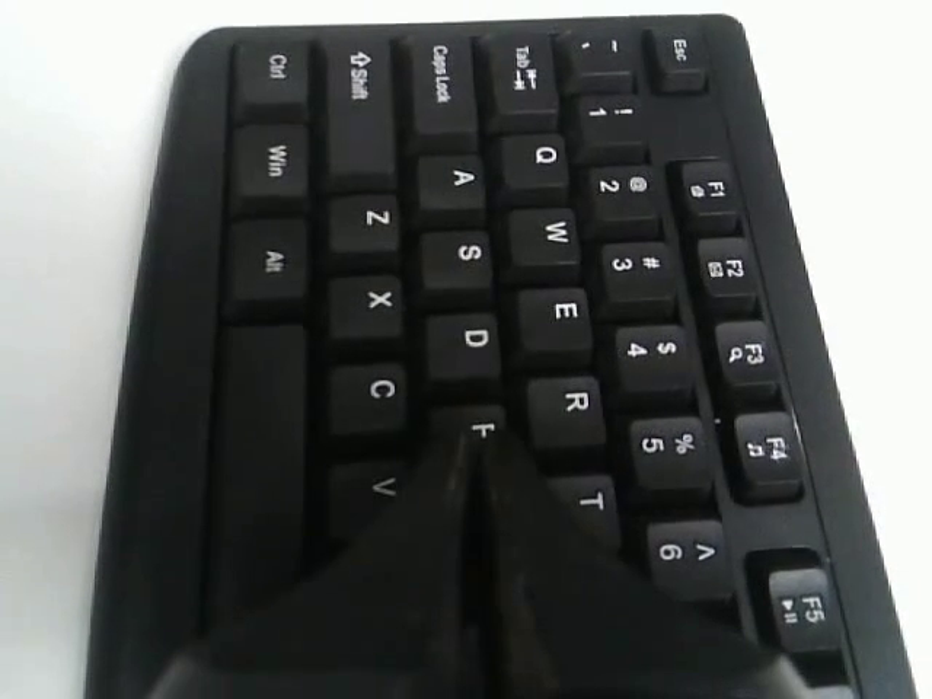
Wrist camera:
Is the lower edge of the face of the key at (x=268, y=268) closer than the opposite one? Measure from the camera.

Yes.

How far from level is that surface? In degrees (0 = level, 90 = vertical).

3°.

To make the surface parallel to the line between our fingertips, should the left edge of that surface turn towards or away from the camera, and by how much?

Turn it towards the camera by 2°.

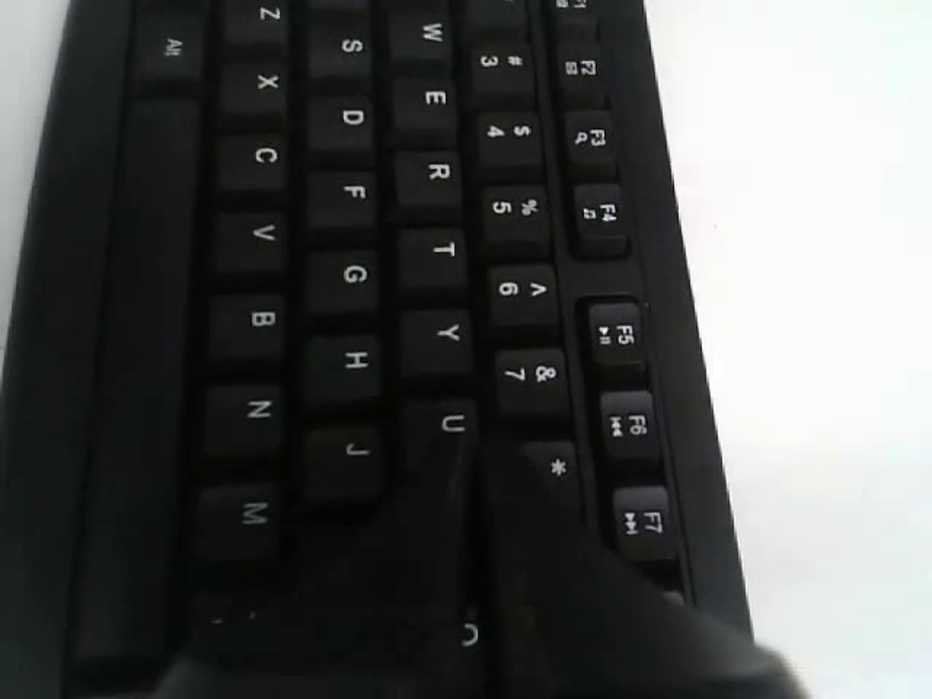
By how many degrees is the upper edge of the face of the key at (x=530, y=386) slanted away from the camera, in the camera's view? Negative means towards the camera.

13

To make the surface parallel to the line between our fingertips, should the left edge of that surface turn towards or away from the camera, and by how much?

Turn it away from the camera by 5°.

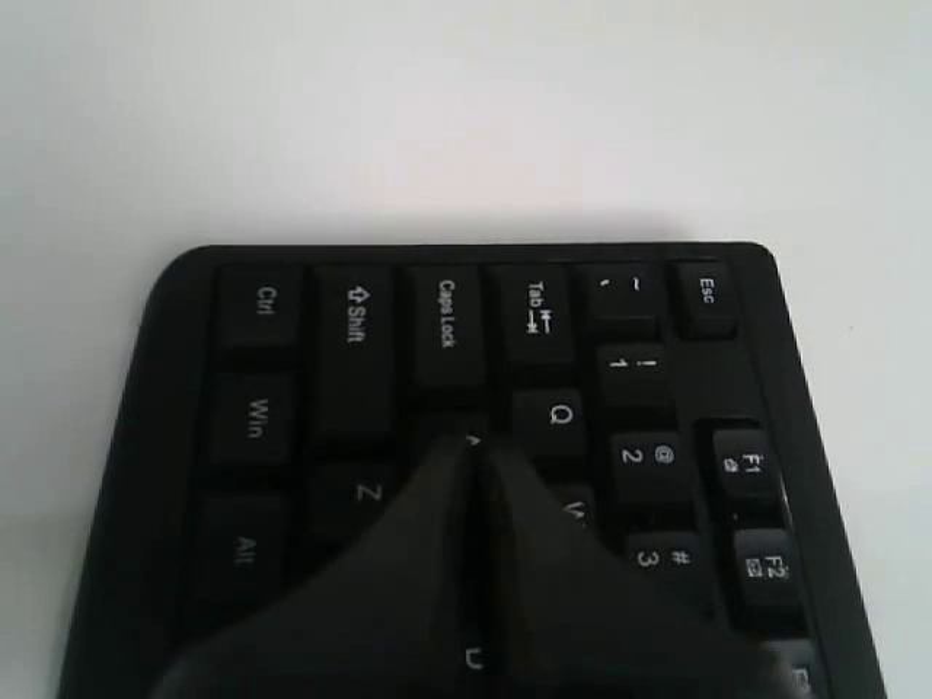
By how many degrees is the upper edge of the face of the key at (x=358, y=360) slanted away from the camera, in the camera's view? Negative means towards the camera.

22

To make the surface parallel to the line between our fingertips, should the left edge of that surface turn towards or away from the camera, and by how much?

Turn it away from the camera by 3°.

